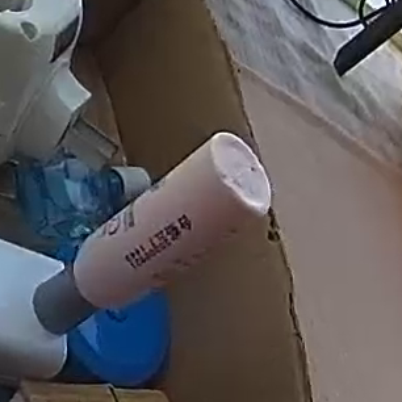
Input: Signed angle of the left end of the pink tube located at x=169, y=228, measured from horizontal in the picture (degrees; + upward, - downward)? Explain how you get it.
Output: Ends: left x=78, y=294; right x=257, y=158
Result: -37
